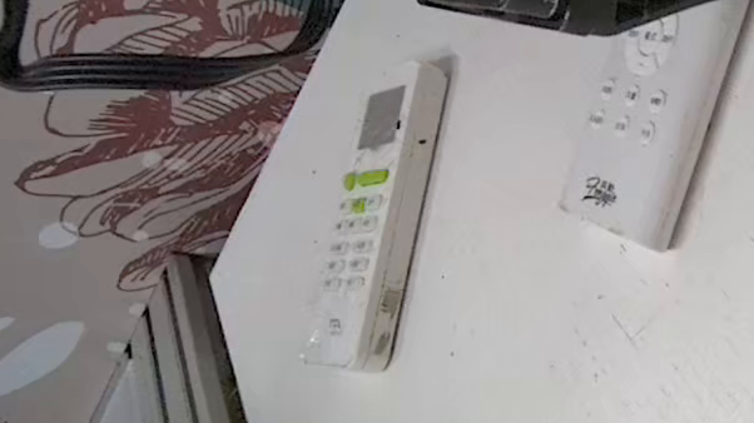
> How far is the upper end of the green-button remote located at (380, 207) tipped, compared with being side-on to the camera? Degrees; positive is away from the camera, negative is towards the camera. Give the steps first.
Ends: upper (421, 49); lower (338, 370)
Axis, lower to upper (right, down, forward): (0.24, -0.97, 0.11)
Result: 7
